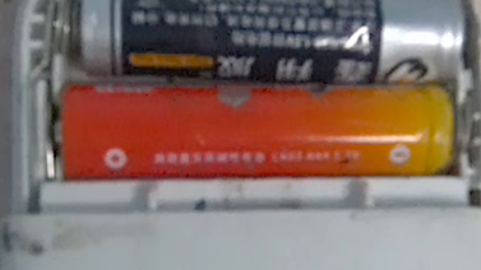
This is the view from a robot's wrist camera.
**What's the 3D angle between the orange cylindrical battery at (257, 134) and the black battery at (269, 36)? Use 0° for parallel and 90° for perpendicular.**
2 deg

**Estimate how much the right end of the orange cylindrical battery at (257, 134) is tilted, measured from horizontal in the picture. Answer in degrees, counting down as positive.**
0

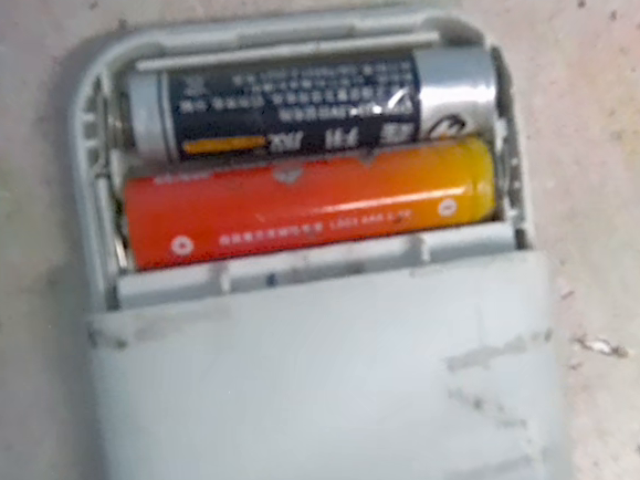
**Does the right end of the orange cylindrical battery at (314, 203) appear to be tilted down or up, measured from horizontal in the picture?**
up

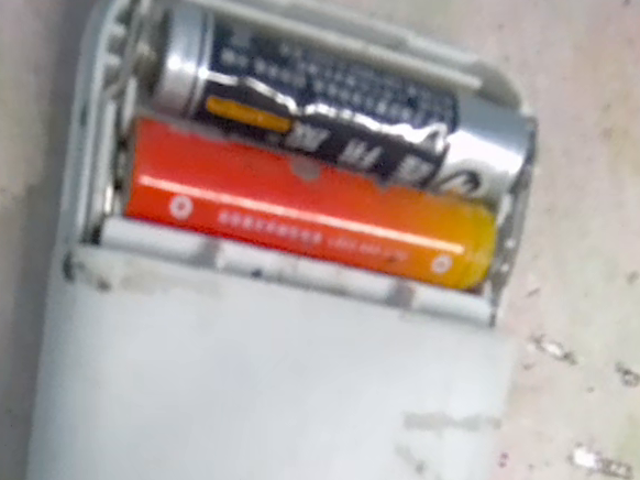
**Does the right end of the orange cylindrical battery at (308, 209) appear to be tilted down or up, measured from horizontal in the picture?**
down

